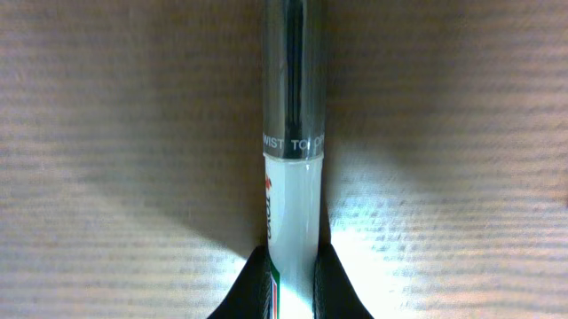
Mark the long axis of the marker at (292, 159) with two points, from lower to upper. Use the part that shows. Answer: (290, 318) and (295, 0)
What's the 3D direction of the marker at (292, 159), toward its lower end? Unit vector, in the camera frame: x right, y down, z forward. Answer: (-0.01, 0.96, 0.28)
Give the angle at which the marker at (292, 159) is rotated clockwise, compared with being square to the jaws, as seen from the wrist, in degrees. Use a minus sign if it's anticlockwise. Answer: 0
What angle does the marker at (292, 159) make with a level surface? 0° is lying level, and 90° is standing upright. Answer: 6°
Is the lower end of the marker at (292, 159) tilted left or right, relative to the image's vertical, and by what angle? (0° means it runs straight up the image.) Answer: 1° left
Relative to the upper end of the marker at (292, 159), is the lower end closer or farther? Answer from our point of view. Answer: farther
